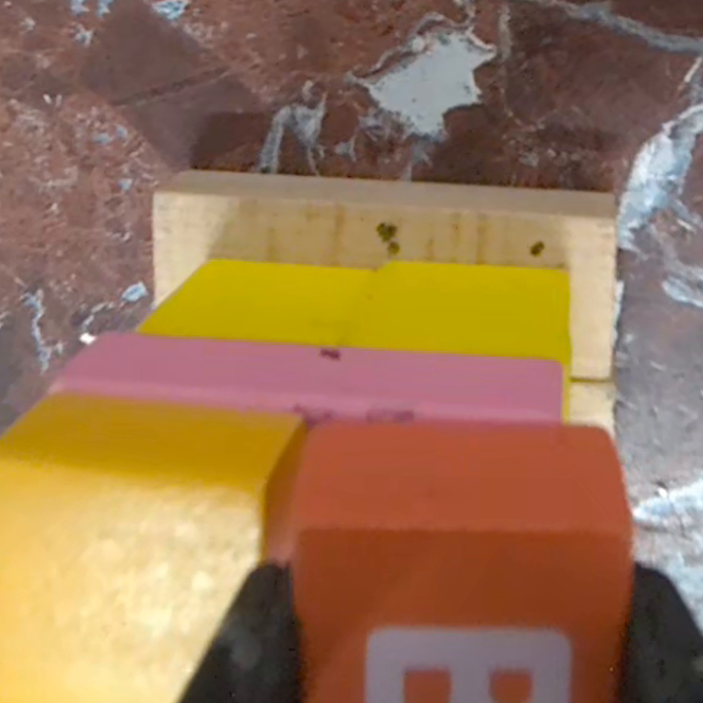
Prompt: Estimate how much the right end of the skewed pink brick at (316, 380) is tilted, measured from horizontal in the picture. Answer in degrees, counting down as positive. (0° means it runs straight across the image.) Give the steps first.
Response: Ends: right (564, 398); left (55, 361)
Result: 4

